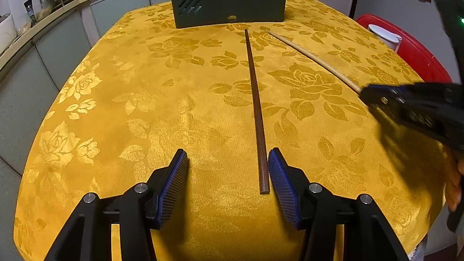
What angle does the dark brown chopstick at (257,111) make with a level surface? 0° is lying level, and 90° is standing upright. 0°
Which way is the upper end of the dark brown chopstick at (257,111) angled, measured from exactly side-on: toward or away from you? away
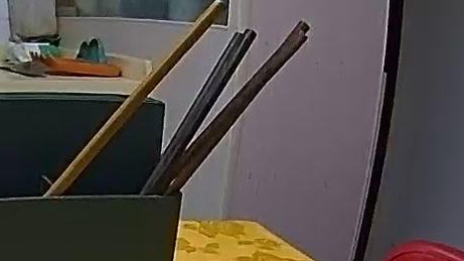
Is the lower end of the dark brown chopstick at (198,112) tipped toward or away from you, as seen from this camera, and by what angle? toward by 23°
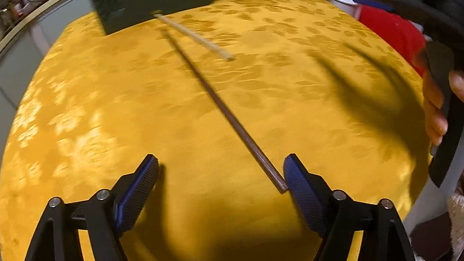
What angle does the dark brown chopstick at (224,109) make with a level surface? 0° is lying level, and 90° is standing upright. 0°
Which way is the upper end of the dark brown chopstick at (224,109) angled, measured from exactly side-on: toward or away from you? away
